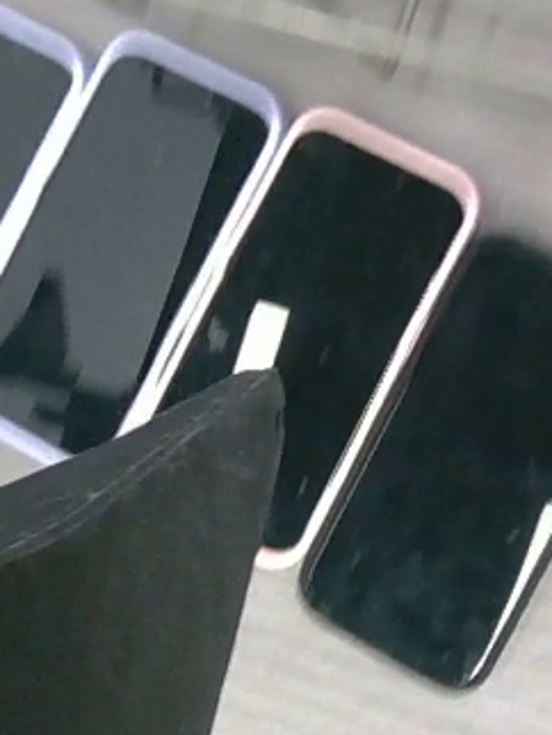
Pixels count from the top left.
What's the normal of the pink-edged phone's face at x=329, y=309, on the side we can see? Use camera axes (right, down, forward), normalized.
(-0.34, -0.01, -0.94)
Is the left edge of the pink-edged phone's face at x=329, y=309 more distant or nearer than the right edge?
More distant.
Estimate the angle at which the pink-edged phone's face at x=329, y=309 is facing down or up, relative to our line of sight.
Up by 5°.
